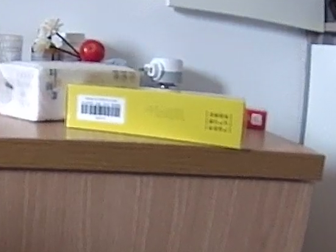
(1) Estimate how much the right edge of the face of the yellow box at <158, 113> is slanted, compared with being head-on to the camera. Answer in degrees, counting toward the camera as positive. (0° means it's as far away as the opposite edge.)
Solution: 11
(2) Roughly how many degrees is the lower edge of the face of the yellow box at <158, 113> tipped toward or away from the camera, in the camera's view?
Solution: 5° away from the camera
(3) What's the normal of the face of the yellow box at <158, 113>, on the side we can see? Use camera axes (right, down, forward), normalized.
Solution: x=-0.17, y=0.11, z=-0.98
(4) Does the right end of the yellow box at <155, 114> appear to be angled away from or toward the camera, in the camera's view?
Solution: Toward the camera
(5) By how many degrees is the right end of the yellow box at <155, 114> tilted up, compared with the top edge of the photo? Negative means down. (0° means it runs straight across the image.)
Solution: -8
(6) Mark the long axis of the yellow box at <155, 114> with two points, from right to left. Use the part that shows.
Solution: <244, 127> and <66, 103>
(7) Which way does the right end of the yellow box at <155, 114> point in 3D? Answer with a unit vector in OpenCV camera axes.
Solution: x=0.98, y=0.13, z=-0.16
